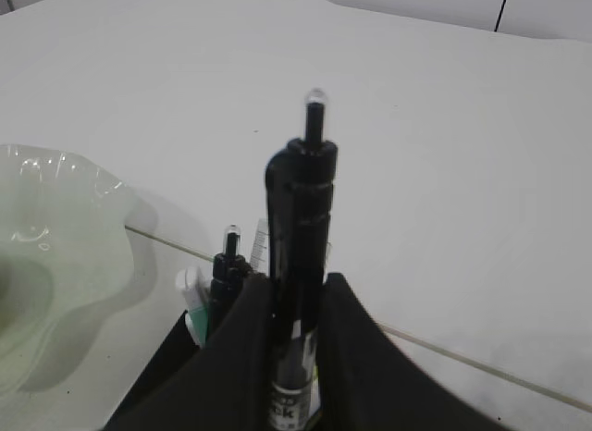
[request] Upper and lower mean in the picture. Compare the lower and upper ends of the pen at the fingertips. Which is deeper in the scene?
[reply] The lower end
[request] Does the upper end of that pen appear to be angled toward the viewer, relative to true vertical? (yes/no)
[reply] No
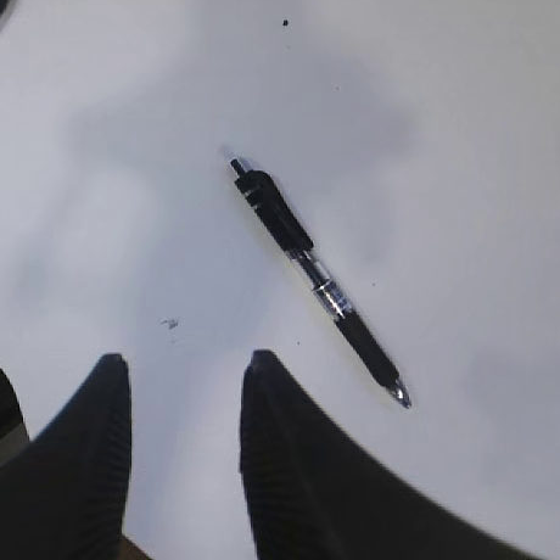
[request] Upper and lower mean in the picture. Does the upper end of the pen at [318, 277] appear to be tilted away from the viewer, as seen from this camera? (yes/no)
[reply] No
